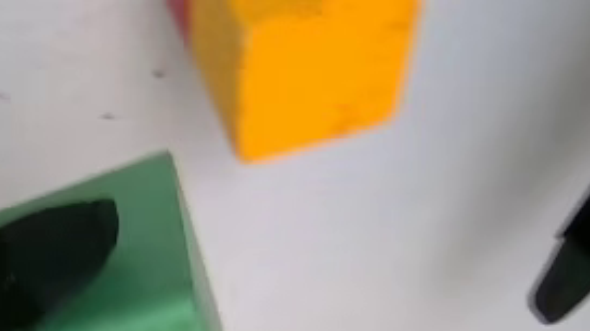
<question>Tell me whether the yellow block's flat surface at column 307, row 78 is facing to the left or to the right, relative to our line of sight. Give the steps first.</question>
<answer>Normal (right, down, forward): x=0.33, y=0.69, z=-0.65
Result: right</answer>
